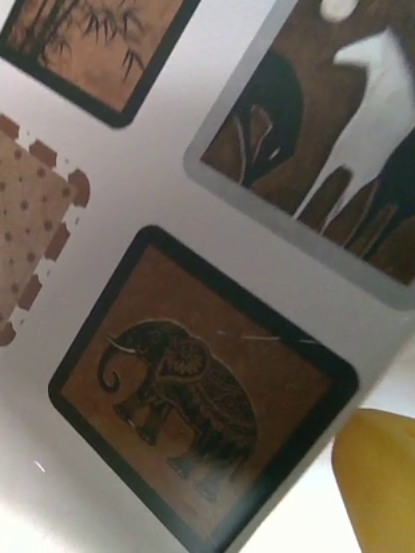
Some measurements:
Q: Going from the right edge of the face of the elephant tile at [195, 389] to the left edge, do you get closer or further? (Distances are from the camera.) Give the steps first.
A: Normal (right, down, forward): [-0.36, 0.02, -0.93]
Result: further
